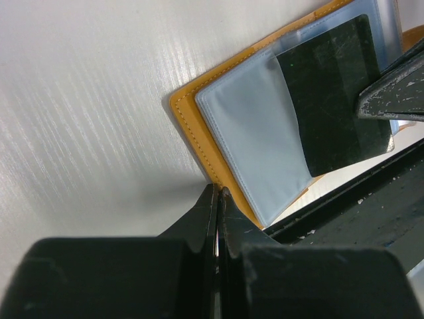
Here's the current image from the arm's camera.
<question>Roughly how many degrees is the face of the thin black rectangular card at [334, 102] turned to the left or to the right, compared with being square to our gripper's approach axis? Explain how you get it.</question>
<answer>Normal (right, down, forward): [-0.14, 0.46, -0.88]
Fingers: [0.02, -0.76, 0.65]
Result: To the left by 7°</answer>
